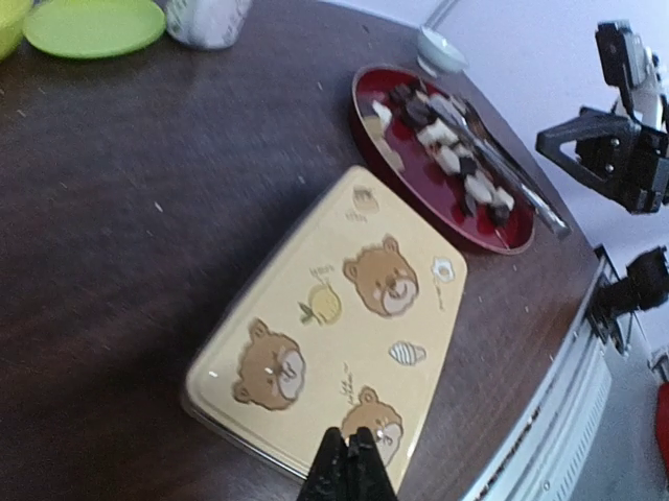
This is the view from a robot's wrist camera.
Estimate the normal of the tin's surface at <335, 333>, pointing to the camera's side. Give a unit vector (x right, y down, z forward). x=0.46, y=-0.48, z=-0.75
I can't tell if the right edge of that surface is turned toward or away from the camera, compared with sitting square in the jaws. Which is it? away
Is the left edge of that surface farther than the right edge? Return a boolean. false
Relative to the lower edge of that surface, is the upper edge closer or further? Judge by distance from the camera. further
